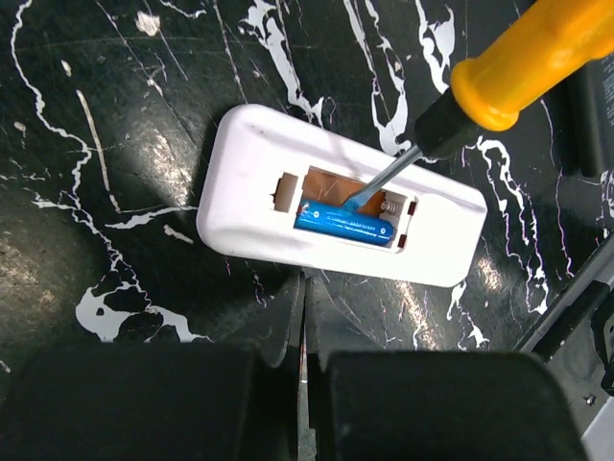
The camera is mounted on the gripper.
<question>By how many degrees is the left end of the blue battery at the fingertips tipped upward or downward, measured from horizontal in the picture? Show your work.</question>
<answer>Ends: left column 297, row 212; right column 393, row 236
Result: 14 degrees up</answer>
